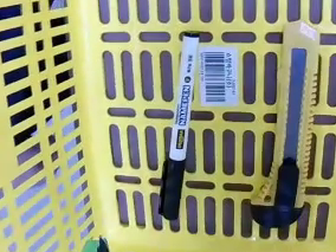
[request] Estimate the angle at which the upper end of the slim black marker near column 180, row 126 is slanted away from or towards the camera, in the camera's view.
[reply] 23 deg towards
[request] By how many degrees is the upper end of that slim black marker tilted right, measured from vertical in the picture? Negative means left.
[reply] 8
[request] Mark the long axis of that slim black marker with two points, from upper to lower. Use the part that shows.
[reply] column 193, row 33 and column 167, row 219
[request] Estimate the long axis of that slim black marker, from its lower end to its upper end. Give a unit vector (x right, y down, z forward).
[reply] x=0.12, y=-0.92, z=-0.37
